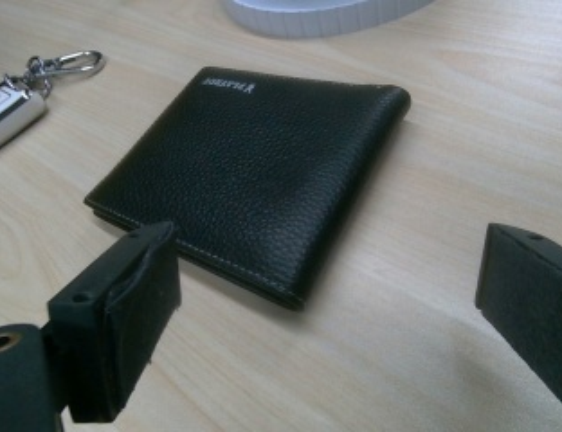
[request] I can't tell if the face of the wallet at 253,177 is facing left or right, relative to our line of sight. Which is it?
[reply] Left.
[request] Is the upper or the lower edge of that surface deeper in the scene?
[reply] The upper edge.
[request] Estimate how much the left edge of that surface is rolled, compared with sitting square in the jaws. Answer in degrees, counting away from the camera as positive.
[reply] 15
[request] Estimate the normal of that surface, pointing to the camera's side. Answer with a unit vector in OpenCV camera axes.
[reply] (-0.28, -0.50, -0.82)
